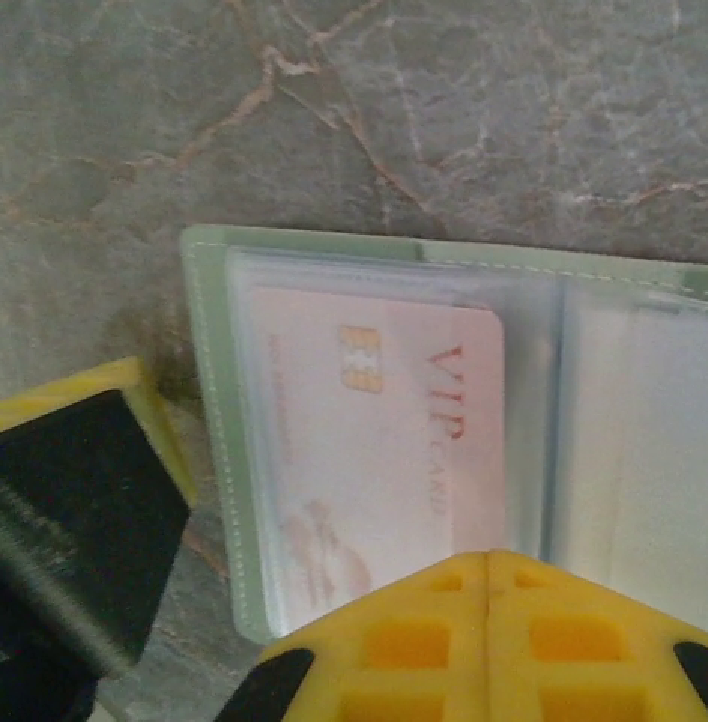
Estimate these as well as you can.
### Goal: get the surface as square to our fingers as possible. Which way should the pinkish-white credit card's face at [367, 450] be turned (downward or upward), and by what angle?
turn it 11 degrees downward

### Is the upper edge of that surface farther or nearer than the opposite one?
nearer

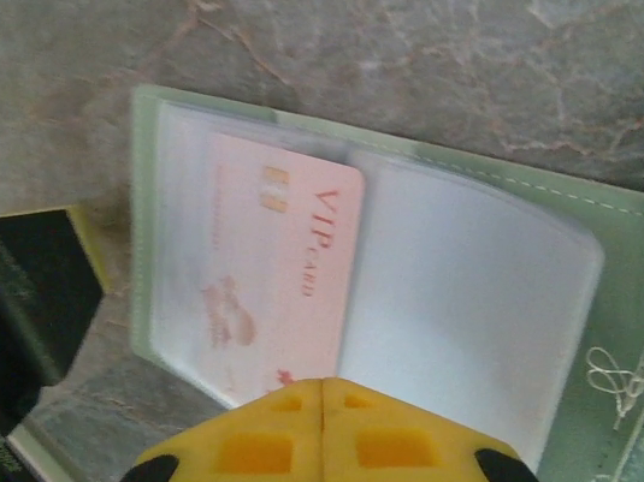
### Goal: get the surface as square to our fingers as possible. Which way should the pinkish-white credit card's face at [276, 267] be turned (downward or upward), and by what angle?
turn it 16 degrees downward

